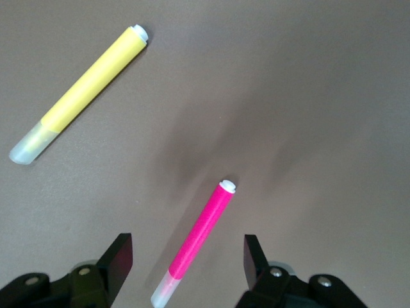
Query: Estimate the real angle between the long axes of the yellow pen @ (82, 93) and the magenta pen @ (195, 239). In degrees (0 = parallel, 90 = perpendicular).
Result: 20 deg
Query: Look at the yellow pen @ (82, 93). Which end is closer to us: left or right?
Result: right
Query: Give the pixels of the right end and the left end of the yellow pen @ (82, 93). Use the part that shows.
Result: (145, 31) and (14, 161)
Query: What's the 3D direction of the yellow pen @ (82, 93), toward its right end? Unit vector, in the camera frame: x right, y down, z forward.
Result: [0.75, -0.66, -0.11]
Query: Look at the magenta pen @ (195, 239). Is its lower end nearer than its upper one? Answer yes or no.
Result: no
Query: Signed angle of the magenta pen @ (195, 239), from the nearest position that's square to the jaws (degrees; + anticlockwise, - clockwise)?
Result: -30
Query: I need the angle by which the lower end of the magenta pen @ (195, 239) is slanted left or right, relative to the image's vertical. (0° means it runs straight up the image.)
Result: 31 deg left
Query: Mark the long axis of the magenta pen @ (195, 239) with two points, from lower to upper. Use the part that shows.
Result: (154, 307) and (230, 181)
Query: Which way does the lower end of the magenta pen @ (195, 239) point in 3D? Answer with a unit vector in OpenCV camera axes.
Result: [-0.48, 0.86, 0.19]
